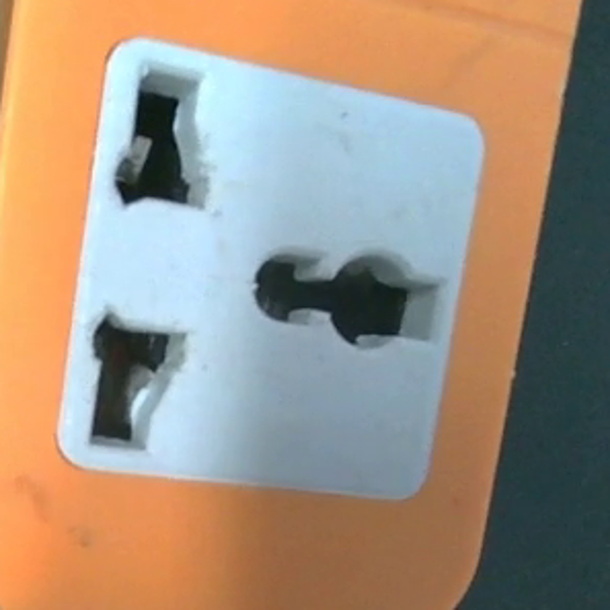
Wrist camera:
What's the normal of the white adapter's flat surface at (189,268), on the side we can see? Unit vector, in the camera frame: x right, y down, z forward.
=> x=0.43, y=-0.06, z=-0.90
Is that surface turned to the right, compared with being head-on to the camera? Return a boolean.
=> true
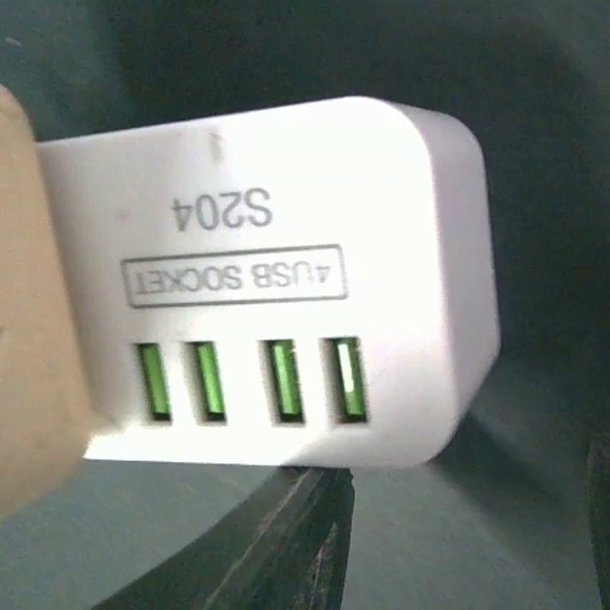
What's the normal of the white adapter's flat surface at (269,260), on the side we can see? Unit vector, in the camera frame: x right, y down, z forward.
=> x=-0.45, y=0.23, z=-0.86
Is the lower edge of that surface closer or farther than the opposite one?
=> farther
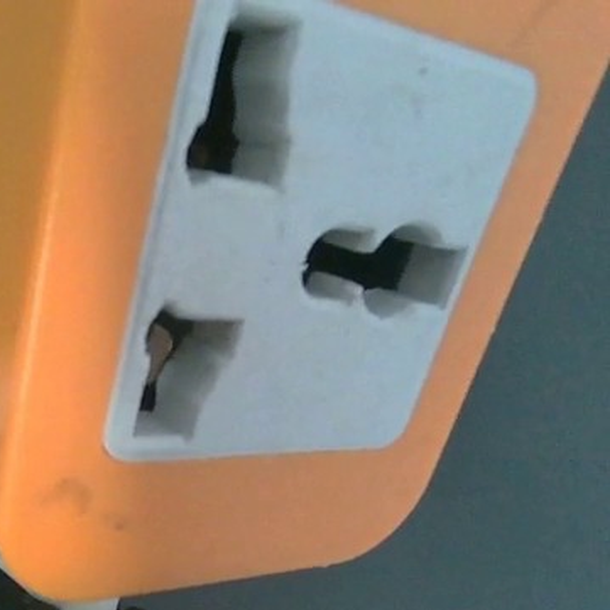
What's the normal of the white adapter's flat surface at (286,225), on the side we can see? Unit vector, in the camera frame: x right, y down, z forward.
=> x=0.63, y=0.28, z=-0.72
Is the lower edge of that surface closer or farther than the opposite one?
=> farther
